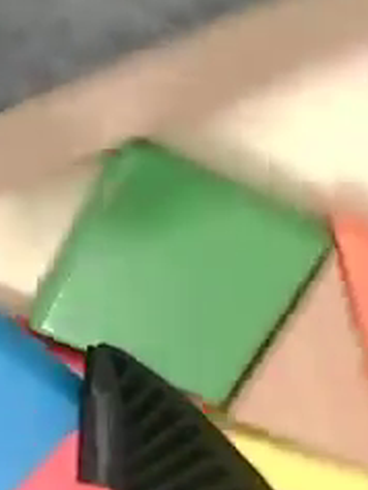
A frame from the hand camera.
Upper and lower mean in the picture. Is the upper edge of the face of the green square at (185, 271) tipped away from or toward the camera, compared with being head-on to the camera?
Toward
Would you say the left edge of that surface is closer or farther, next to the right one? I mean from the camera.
Closer
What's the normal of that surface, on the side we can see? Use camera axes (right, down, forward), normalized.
[0.13, 0.43, -0.89]
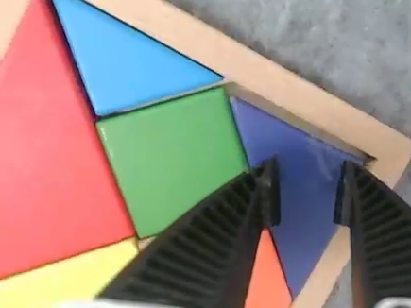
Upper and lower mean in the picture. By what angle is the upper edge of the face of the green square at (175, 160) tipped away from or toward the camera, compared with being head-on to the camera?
17 degrees toward
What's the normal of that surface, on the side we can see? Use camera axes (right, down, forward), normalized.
[-0.02, 0.29, -0.96]
